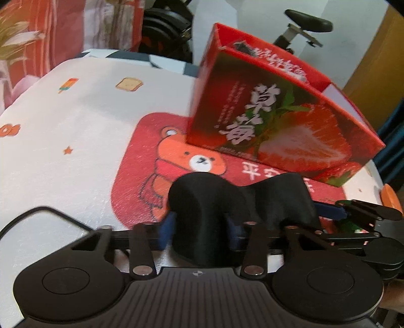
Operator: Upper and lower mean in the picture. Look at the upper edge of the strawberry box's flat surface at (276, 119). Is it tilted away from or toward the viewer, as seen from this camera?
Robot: Toward.
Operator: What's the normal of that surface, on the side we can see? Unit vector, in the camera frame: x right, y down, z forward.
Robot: [-0.07, 0.75, -0.66]
